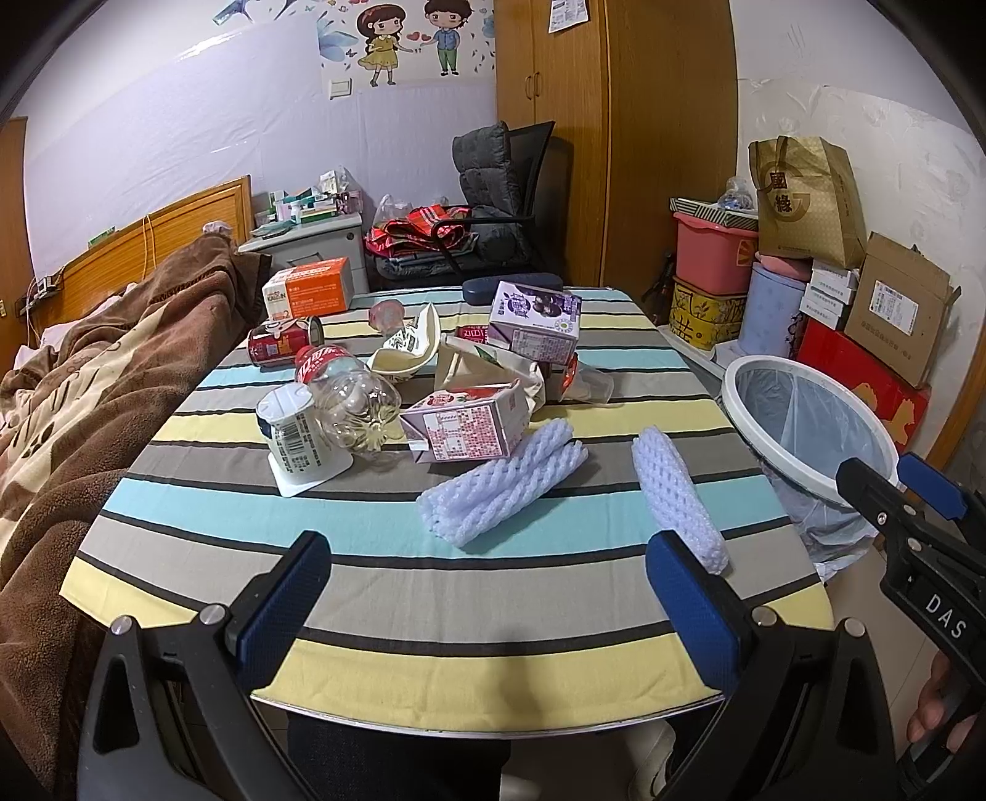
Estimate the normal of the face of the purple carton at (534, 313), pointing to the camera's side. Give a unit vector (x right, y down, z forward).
[0.02, -0.47, -0.88]

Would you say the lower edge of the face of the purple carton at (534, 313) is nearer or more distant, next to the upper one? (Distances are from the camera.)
nearer

